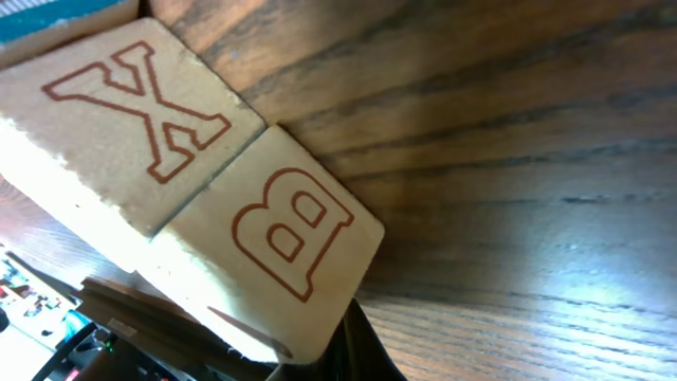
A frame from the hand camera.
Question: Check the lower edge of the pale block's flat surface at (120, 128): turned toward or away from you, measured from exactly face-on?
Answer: toward

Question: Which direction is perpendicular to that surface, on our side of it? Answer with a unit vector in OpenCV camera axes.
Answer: x=0.46, y=-0.32, z=-0.83

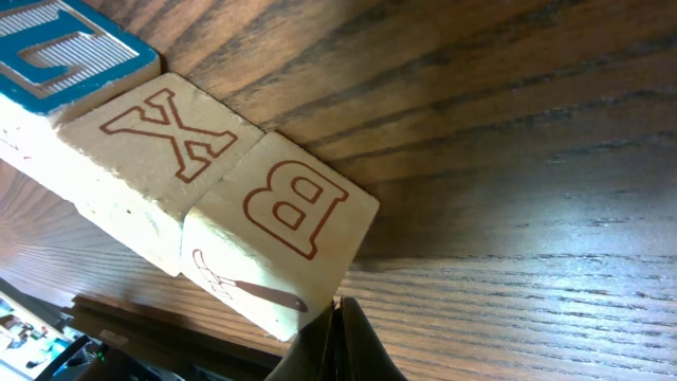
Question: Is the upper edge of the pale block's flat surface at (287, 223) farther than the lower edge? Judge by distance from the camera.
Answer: yep

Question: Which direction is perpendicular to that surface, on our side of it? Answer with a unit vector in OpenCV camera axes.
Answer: x=0.32, y=-0.49, z=-0.81

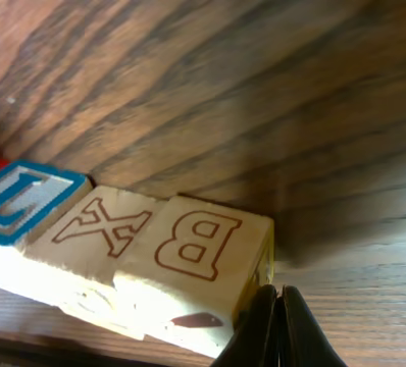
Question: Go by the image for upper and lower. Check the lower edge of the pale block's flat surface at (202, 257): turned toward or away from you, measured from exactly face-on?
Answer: toward

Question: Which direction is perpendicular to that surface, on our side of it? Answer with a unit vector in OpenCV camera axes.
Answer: x=-0.15, y=-0.71, z=-0.69

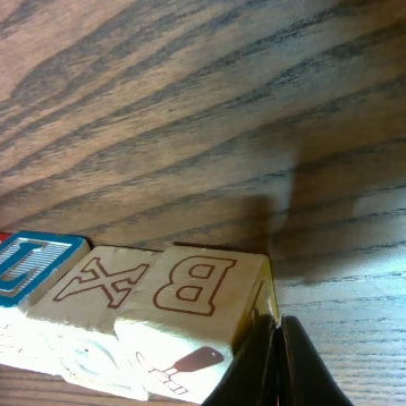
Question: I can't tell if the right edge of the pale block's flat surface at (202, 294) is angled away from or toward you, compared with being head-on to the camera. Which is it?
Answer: toward

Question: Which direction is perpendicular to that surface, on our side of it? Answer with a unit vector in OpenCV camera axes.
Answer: x=-0.14, y=-0.86, z=-0.48

